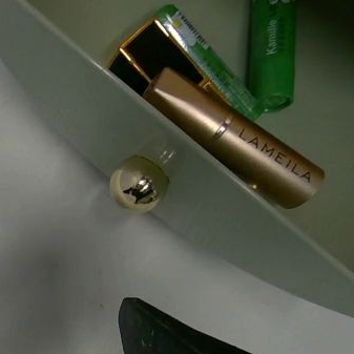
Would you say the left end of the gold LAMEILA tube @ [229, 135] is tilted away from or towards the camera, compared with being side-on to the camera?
Towards the camera.
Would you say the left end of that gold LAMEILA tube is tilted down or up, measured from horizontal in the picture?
Up.
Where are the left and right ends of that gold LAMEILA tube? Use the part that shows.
[153, 78] and [310, 197]
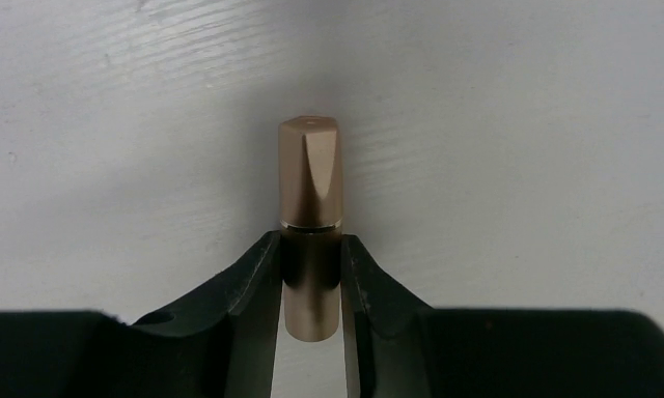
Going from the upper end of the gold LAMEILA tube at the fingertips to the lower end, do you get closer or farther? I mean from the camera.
Farther.
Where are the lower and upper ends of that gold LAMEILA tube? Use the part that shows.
[312, 341] and [310, 116]
